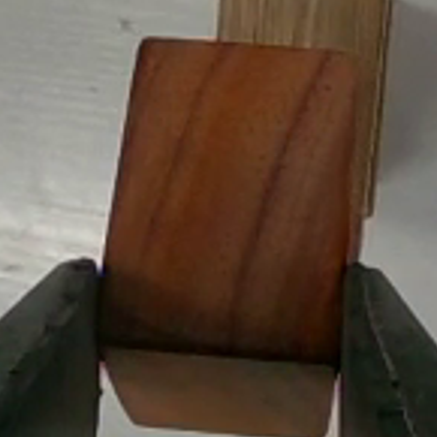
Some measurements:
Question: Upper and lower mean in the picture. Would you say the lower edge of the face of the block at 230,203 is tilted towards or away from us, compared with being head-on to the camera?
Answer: towards

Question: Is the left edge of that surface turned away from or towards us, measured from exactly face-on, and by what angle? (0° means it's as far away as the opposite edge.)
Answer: away by 3 deg

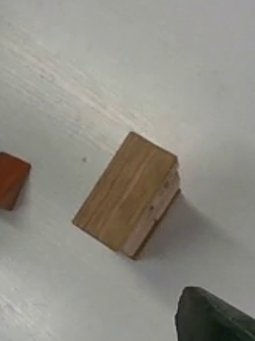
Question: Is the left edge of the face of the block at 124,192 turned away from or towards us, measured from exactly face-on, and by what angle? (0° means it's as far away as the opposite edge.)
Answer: away by 7 deg

